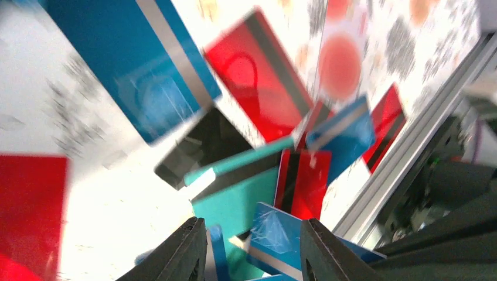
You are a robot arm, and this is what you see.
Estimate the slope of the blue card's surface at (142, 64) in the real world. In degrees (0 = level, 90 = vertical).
0 degrees
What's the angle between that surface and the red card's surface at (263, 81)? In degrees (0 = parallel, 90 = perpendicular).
0 degrees
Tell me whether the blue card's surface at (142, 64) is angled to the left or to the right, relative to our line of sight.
Right
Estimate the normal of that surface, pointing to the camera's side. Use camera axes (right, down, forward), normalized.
[0.54, 0.13, -0.84]
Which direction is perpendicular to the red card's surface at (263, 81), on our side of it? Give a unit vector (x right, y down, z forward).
[0.53, 0.12, -0.84]
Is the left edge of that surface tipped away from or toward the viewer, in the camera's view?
Toward
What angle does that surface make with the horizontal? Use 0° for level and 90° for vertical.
0 degrees
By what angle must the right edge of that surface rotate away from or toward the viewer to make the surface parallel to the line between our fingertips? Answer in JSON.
{"turn": "toward", "degrees": 34}
